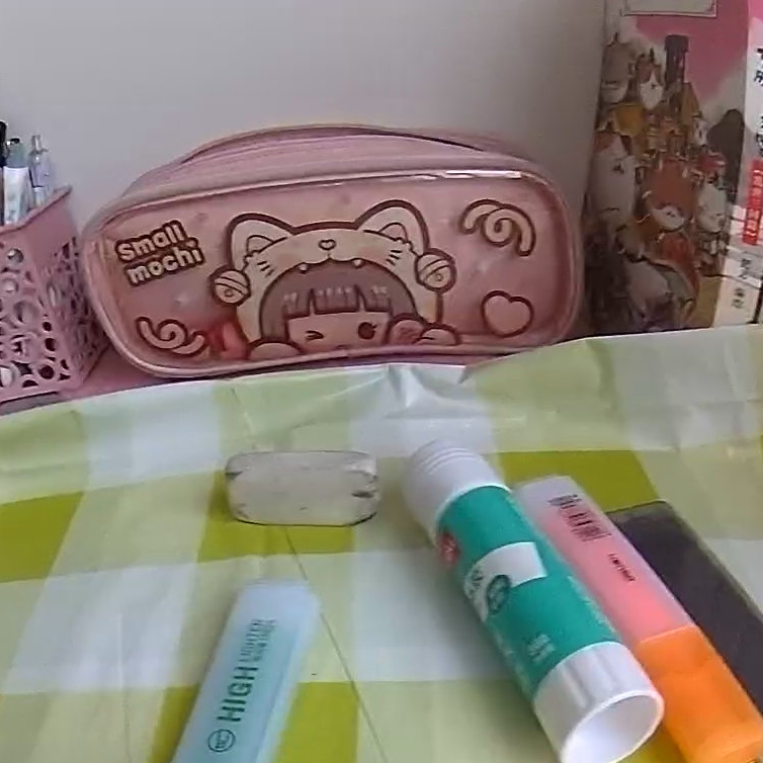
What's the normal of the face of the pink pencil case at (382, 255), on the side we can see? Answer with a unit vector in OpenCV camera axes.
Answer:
[0.11, 0.39, -0.91]
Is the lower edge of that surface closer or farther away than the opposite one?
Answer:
Farther away
